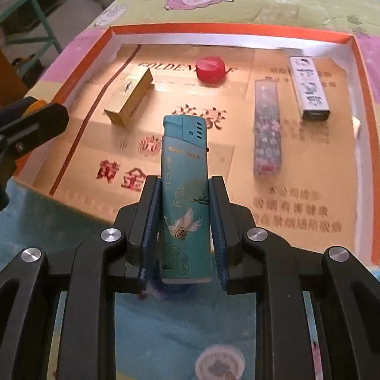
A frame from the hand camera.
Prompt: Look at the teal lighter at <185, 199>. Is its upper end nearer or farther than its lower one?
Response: farther

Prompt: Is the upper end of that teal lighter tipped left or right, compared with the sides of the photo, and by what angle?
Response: 1° left

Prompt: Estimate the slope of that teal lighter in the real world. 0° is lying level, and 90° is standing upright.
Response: 9°

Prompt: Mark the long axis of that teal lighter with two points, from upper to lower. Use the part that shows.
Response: <184, 115> and <186, 283>

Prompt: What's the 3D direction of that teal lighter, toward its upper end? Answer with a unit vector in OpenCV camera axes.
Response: (-0.02, -0.96, 0.28)

